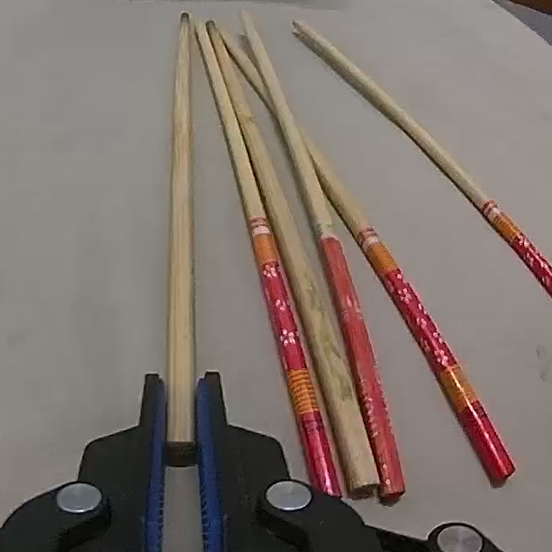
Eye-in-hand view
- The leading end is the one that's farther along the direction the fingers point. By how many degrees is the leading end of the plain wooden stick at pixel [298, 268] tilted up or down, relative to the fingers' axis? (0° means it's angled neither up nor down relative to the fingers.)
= Up by 32°
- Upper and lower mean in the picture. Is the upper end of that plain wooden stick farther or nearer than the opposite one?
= Farther
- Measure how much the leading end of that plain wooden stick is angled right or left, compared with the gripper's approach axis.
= Left by 8°
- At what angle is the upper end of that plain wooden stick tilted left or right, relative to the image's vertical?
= Left by 18°
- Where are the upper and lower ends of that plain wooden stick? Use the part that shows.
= [216, 43] and [367, 496]
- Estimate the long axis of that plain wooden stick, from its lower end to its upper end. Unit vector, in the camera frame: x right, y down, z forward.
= (-0.23, -0.77, 0.60)
